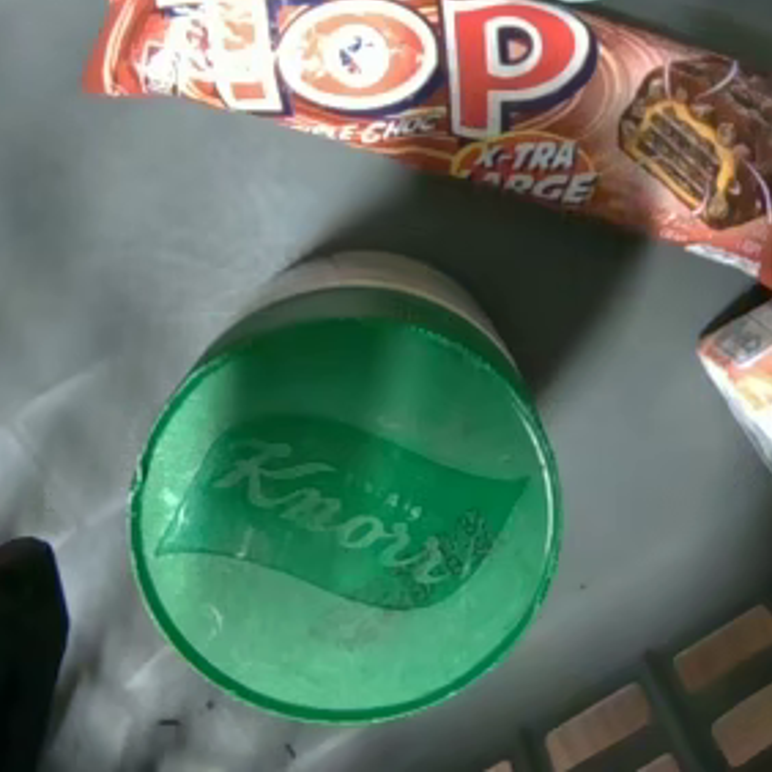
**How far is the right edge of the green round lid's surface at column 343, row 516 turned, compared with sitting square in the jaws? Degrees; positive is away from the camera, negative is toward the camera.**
6

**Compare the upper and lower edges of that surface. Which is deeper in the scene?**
The lower edge.

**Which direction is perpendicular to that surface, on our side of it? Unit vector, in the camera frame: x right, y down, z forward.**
x=0.01, y=0.25, z=-0.97

